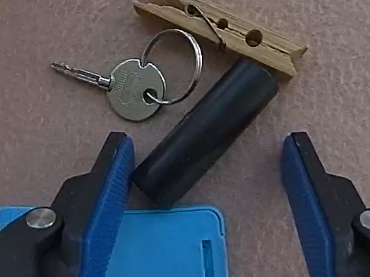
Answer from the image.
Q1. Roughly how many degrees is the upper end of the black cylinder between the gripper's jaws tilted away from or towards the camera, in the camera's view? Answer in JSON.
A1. {"direction": "towards", "degrees": 1}

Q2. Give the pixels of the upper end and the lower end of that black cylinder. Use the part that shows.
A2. 264,65 and 145,201

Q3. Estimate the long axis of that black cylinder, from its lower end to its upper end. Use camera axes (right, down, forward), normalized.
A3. (0.66, -0.75, -0.06)

